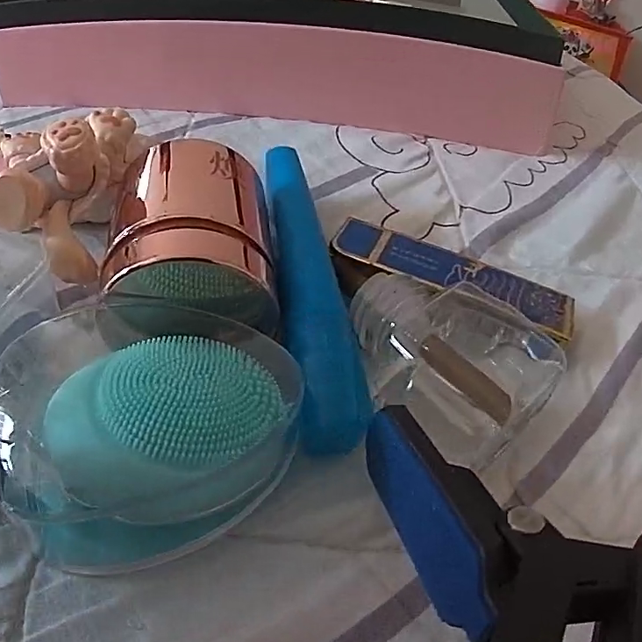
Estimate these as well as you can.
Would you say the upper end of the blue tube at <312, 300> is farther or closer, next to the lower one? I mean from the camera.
farther
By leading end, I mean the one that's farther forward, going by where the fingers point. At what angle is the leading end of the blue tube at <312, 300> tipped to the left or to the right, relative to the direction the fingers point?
0°
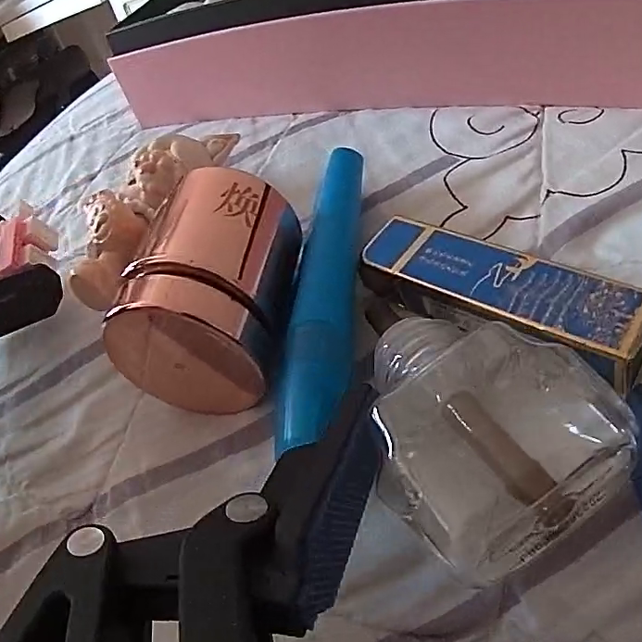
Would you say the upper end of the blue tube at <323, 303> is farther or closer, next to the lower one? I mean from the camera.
farther
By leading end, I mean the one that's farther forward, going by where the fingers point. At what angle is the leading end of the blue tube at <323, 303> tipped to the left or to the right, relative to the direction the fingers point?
6° left
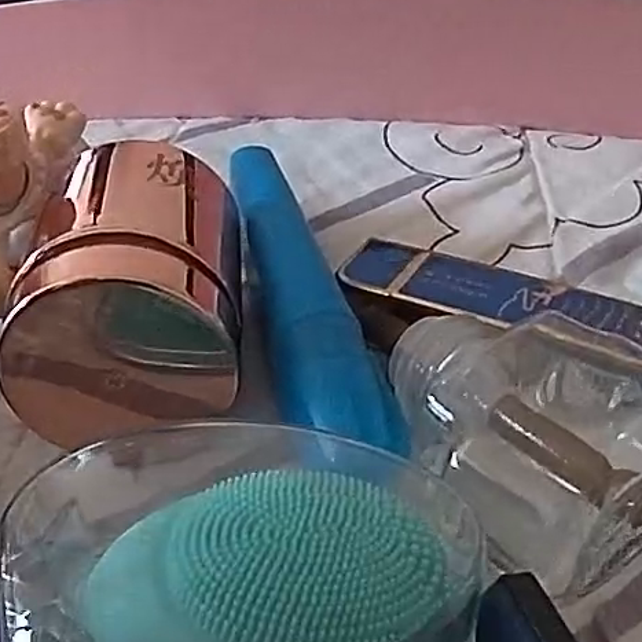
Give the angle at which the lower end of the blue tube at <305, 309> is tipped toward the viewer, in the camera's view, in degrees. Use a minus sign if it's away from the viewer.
48
